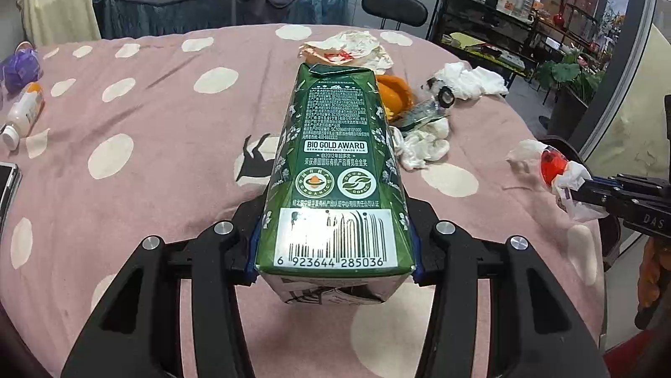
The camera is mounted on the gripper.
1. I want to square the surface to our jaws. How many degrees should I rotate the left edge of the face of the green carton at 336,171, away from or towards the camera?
Turn it away from the camera by 4°
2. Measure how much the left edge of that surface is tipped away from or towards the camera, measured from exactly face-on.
Towards by 6°
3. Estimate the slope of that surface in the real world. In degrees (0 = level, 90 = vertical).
2°
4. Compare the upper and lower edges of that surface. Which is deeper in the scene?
Upper
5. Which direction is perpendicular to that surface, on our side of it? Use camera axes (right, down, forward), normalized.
(0.08, -0.56, -0.82)
